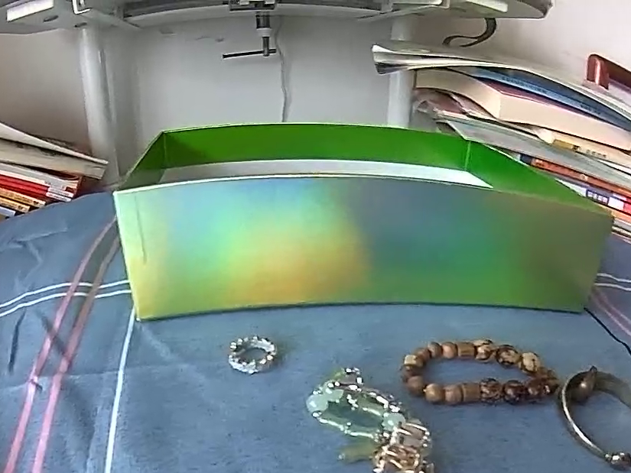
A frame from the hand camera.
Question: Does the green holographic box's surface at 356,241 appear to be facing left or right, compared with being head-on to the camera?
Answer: right

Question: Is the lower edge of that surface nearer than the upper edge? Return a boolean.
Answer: false

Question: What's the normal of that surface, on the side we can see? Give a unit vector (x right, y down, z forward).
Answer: [0.18, 0.38, -0.91]

